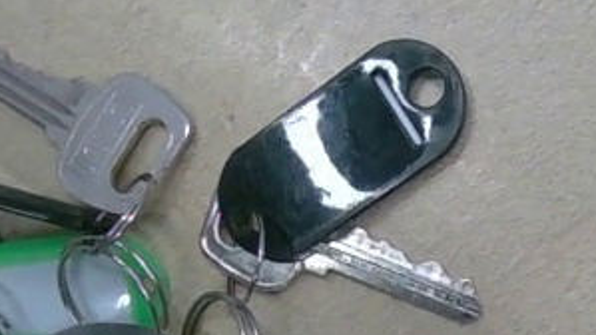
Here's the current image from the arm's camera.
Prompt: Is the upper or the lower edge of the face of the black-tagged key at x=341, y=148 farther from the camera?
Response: the upper edge

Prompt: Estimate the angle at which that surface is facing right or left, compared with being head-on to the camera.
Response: left by 18°

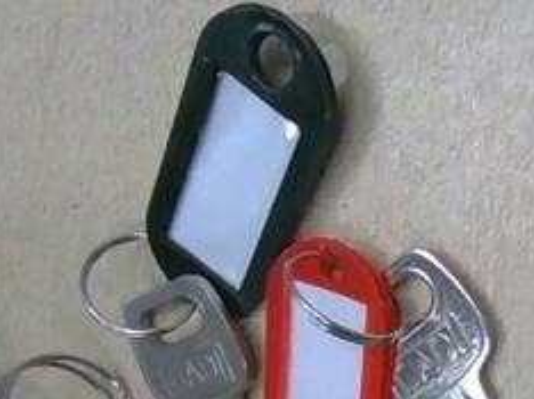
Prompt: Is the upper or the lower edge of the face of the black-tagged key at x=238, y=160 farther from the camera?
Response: the lower edge

